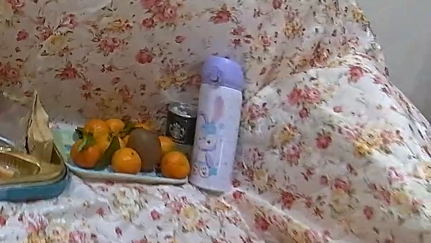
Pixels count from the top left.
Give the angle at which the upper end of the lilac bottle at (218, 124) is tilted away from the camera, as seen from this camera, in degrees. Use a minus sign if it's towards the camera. 0
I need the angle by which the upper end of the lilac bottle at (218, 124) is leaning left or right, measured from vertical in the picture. 7 degrees right
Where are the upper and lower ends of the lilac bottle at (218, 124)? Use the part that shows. (224, 58) and (208, 190)
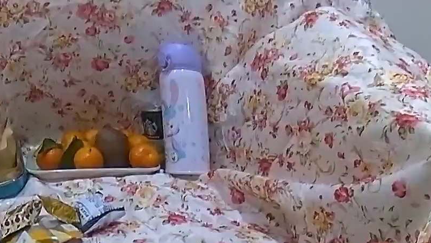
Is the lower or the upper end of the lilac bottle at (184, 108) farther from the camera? The upper end
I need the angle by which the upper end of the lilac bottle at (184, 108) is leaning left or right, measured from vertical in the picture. 5 degrees left
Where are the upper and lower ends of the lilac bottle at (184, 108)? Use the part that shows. (176, 41) and (188, 177)
